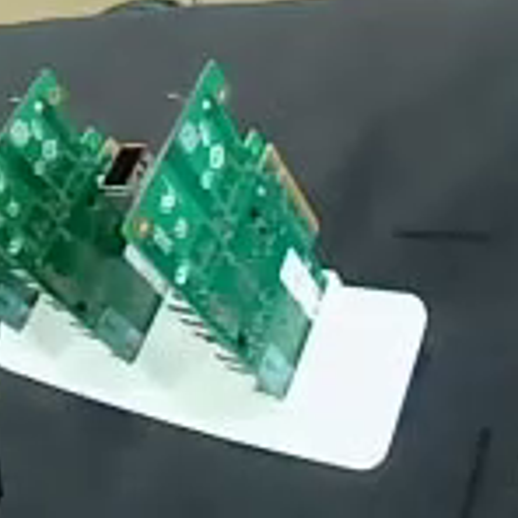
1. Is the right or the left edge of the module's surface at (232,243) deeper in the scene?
the right edge
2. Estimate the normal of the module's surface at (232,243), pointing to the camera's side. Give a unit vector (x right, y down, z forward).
(0.86, 0.10, -0.50)
